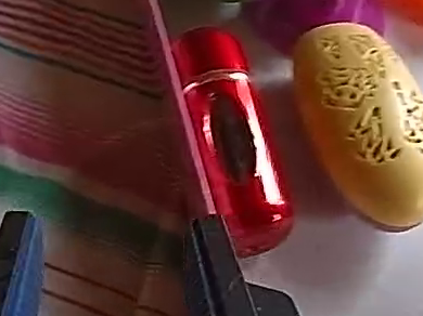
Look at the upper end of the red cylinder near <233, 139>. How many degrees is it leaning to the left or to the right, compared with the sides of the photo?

left by 16 degrees

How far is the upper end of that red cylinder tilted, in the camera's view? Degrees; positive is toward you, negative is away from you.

-29

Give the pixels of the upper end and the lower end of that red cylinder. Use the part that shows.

<200, 28> and <264, 252>

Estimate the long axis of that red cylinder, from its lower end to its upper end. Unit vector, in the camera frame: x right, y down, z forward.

(-0.23, -0.86, 0.46)

